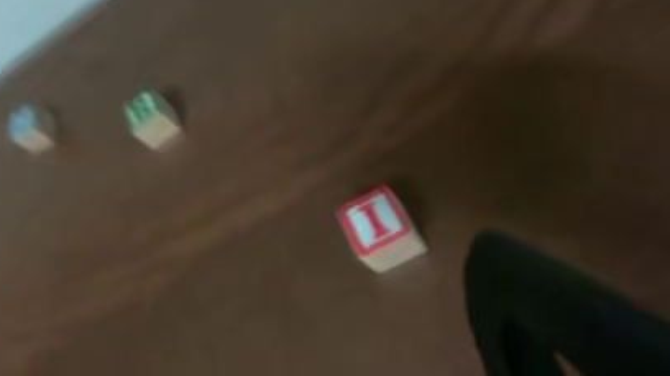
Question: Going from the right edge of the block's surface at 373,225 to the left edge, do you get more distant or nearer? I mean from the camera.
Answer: More distant

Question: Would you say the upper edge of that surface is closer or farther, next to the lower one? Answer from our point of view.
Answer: Farther

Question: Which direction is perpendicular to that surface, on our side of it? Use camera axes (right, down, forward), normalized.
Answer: x=-0.36, y=-0.34, z=-0.87

